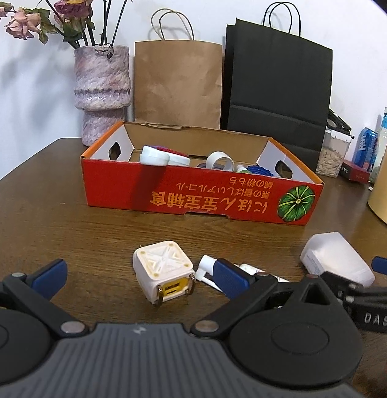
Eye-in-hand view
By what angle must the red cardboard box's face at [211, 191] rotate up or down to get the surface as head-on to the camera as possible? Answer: Turn it up by 32 deg.
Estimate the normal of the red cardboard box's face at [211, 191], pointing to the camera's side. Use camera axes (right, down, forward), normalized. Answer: [0.05, 0.56, -0.83]
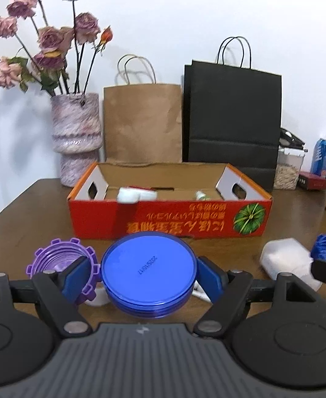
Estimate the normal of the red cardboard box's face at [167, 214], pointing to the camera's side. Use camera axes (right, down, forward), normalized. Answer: [0.09, 0.45, -0.89]
